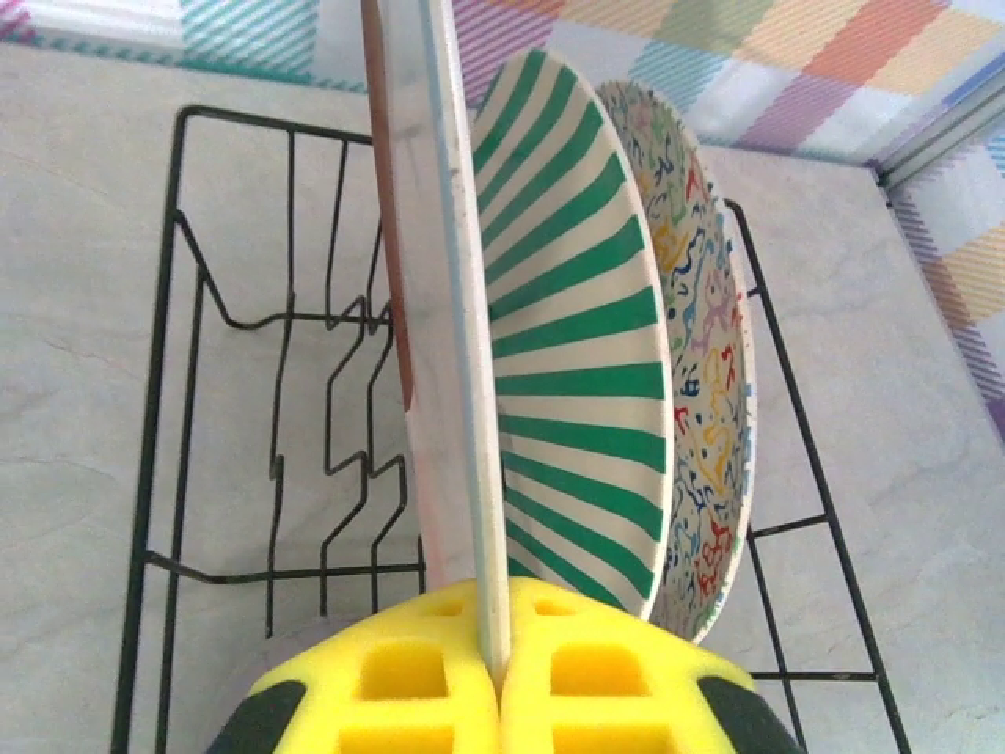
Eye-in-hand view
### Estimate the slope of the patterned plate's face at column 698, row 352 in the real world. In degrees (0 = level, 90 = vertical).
73 degrees

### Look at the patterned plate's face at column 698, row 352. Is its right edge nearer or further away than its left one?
Nearer

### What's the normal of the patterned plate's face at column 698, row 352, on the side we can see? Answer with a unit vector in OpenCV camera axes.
(-0.99, 0.07, -0.12)

